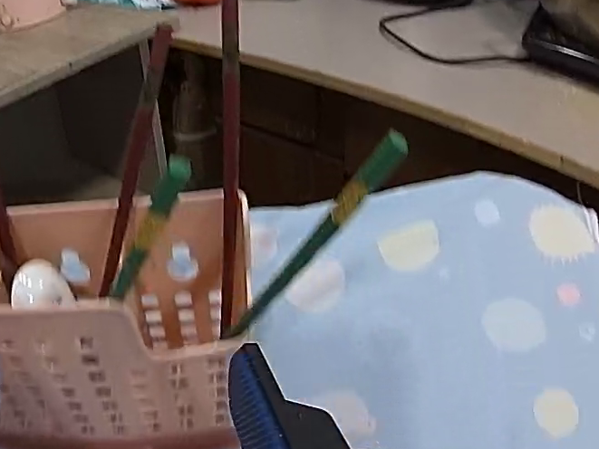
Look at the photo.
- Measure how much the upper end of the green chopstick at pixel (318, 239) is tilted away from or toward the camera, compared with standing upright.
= Toward by 3°
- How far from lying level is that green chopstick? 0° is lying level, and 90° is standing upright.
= 58°
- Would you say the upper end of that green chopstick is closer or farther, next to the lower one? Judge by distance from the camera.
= Closer
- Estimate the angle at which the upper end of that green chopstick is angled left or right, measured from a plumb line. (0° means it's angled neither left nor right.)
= Right by 32°
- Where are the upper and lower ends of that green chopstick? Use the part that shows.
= (402, 135) and (228, 339)
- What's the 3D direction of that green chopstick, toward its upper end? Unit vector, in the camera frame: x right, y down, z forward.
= (0.51, -0.62, -0.59)
